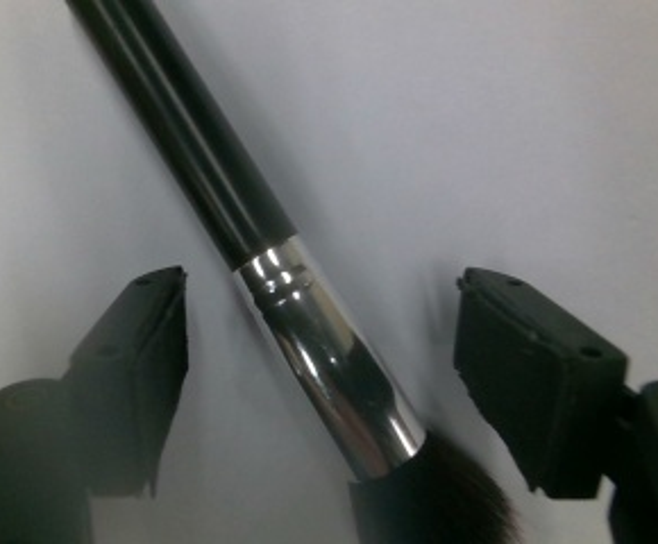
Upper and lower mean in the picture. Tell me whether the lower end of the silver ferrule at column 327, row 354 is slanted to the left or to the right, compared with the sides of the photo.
right
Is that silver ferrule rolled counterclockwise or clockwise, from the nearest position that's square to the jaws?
CCW
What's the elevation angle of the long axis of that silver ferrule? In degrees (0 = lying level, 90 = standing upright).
4 degrees
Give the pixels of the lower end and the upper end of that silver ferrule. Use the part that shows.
column 398, row 466 and column 263, row 252
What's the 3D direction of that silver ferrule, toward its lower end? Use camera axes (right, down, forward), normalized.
[0.53, 0.85, 0.02]
